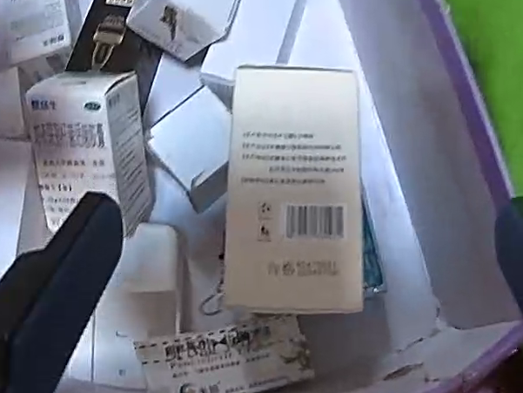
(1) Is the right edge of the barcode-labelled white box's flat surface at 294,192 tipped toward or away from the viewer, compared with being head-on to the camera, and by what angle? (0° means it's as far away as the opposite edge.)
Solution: 0 degrees.
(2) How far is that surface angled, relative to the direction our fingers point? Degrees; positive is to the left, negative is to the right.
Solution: -1
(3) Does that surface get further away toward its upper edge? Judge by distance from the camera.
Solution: Yes.
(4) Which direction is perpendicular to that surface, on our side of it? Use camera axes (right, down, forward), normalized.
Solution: [-0.06, -0.18, -0.98]
